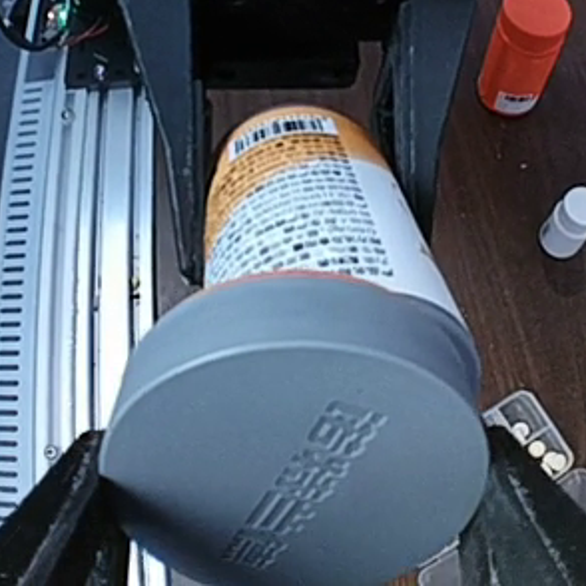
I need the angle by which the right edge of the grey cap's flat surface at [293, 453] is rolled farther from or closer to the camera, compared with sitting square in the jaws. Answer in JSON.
{"direction": "farther", "degrees": 1}

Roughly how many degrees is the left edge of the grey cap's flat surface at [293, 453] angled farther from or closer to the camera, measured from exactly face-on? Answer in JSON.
{"direction": "closer", "degrees": 2}

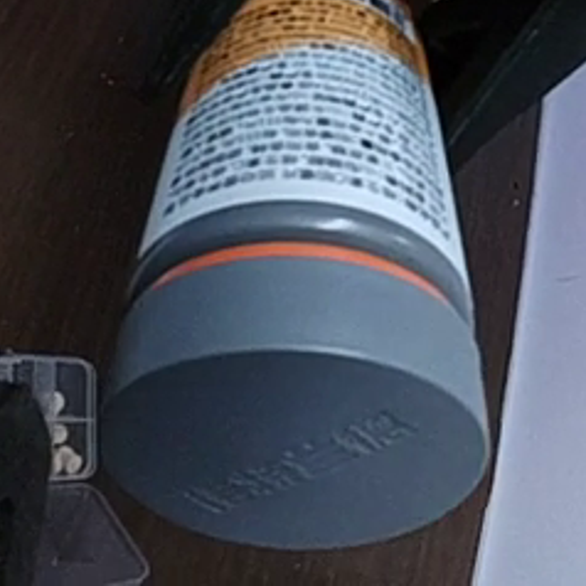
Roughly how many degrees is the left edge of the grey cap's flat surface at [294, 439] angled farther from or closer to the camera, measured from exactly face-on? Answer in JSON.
{"direction": "farther", "degrees": 5}

